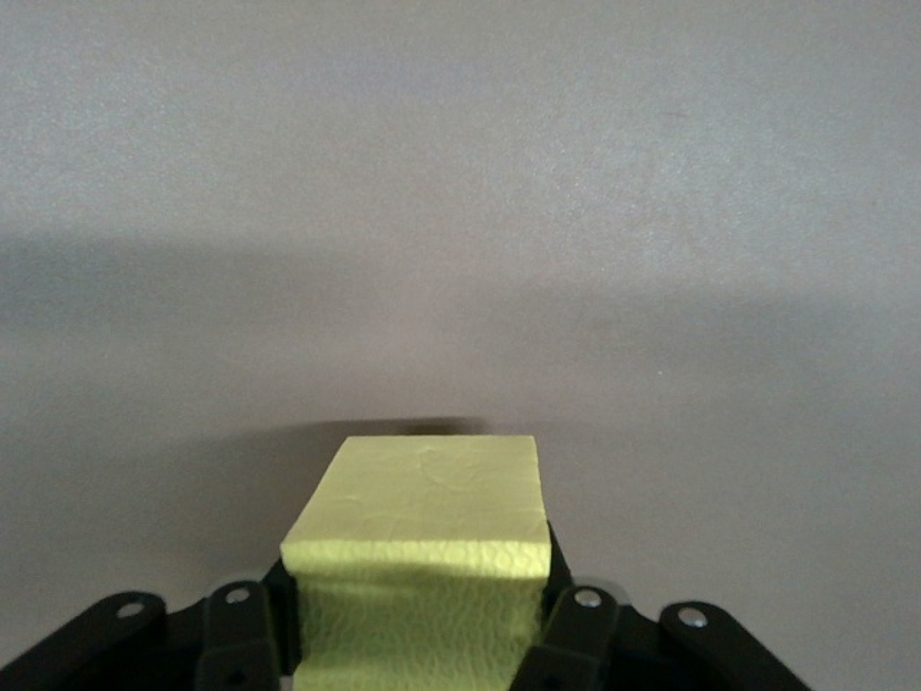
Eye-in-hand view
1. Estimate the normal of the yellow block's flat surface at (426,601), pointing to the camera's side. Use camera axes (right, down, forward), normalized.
x=-0.04, y=0.15, z=-0.99
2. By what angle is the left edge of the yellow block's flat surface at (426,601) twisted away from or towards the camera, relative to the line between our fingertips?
2 degrees away
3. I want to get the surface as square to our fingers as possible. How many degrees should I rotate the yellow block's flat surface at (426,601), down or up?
turn it 4 degrees up
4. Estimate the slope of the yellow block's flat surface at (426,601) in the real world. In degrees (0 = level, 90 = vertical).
9 degrees
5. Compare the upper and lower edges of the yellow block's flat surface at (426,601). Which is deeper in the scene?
lower
